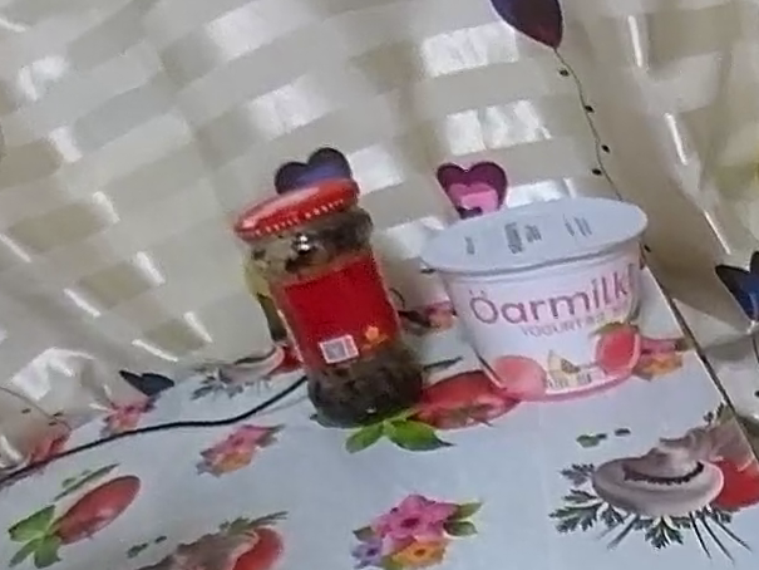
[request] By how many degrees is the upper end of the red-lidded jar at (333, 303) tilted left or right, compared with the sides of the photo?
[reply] 20 deg left
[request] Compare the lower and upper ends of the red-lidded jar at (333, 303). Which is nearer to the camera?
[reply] the upper end
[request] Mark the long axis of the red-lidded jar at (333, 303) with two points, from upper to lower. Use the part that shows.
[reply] (291, 189) and (376, 420)
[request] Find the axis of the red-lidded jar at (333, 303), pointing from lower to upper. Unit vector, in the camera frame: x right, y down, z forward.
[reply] (-0.28, -0.91, -0.31)
